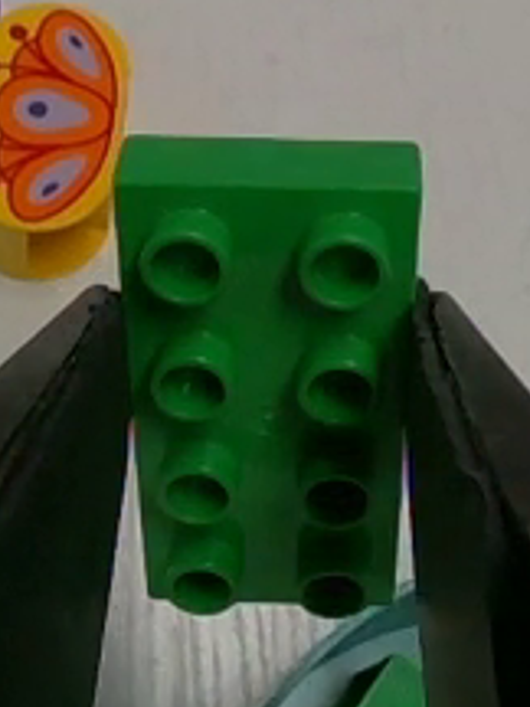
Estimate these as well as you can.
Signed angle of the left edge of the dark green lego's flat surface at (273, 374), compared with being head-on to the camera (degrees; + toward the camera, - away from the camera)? -2
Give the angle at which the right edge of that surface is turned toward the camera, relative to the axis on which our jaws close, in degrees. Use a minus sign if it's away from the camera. -1
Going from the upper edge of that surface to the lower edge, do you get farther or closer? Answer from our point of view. Farther
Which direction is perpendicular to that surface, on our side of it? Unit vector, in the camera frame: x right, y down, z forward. [-0.03, 0.61, -0.79]
